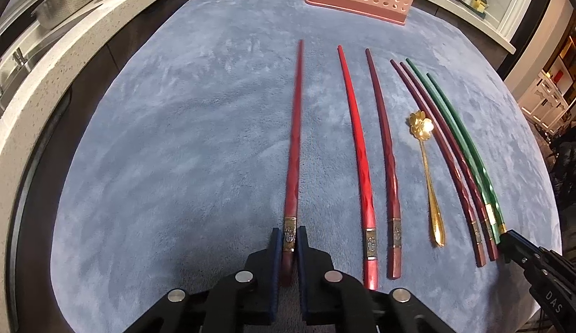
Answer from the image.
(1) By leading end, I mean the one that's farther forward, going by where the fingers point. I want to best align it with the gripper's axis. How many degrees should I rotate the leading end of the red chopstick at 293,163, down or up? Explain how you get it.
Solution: Ends: upper 300,39; lower 286,286
Axis, lower to upper (right, down, forward): [0.06, -0.88, 0.47]
Fingers: [-0.01, -0.22, 0.97]
Result: turn it down by 49°
